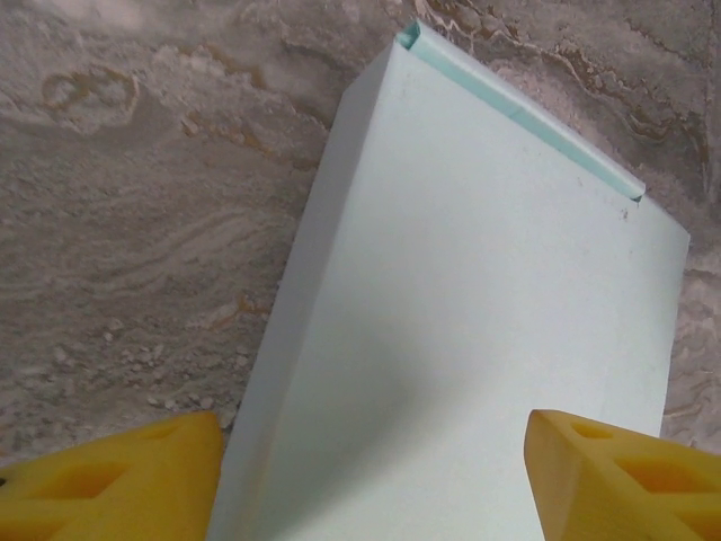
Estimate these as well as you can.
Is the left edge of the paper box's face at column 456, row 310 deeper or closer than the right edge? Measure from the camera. Closer
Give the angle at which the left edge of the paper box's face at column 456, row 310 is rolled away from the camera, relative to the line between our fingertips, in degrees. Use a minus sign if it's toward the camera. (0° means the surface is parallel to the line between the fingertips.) -28
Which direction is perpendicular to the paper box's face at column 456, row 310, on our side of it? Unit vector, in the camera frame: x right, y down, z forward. [0.45, -0.03, -0.89]
